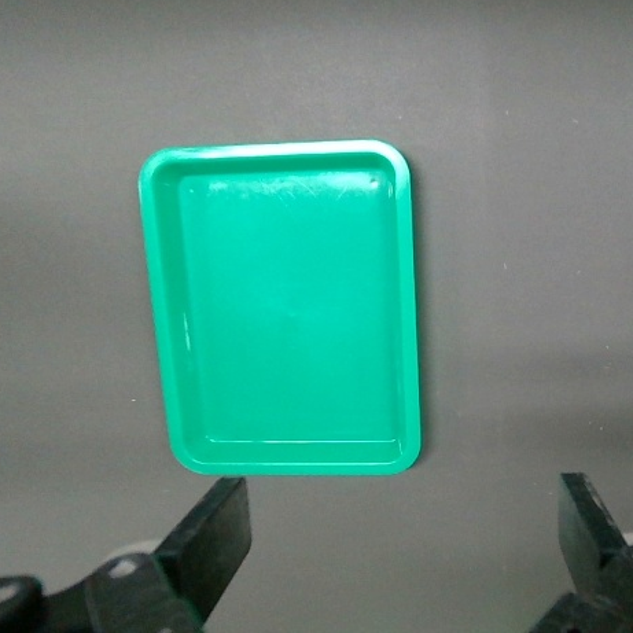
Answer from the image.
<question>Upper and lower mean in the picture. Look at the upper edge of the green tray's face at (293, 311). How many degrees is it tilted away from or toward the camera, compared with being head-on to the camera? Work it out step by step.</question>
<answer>Normal (right, down, forward): (-0.28, 0.18, -0.94)
Result: Toward the camera by 10°</answer>
